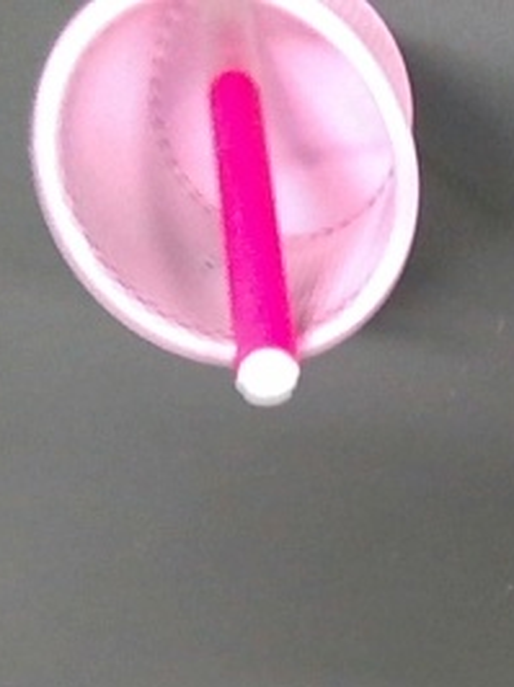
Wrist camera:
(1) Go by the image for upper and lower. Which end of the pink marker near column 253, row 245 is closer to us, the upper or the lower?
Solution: the lower end
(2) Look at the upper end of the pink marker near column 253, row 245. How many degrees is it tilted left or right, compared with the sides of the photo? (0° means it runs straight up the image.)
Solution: left by 7 deg
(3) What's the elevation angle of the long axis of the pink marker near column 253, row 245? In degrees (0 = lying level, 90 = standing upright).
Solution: 54 deg
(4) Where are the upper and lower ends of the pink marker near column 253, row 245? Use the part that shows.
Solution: column 233, row 68 and column 272, row 404
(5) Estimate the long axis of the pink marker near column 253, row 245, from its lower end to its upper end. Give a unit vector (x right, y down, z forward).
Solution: x=-0.07, y=-0.81, z=0.58
